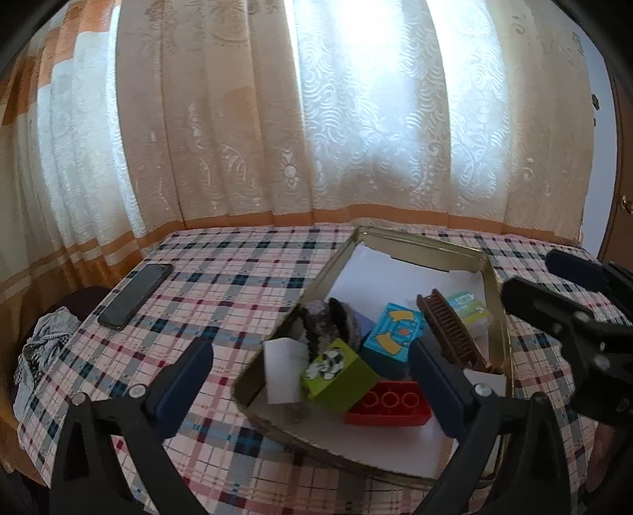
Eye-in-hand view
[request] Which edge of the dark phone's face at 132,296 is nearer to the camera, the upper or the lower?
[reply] The lower edge.
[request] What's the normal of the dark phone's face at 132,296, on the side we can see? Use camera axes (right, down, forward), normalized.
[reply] x=-0.05, y=-0.85, z=-0.53
